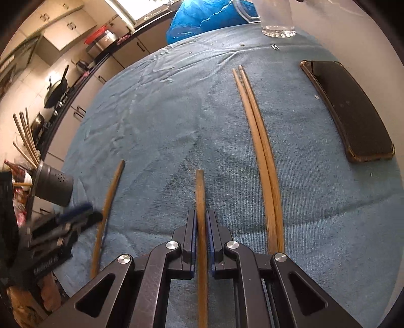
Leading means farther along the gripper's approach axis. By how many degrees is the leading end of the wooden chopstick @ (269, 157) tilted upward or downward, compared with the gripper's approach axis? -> 53° upward
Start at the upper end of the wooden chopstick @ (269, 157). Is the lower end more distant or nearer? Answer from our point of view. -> nearer
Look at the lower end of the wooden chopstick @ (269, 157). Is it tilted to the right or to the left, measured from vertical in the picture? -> to the right
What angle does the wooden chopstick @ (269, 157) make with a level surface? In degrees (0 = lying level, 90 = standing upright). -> 1°
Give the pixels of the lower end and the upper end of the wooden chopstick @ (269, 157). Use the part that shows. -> (280, 252) and (239, 65)
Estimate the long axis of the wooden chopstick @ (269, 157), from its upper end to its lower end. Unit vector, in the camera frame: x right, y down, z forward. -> [0.02, 0.90, -0.44]
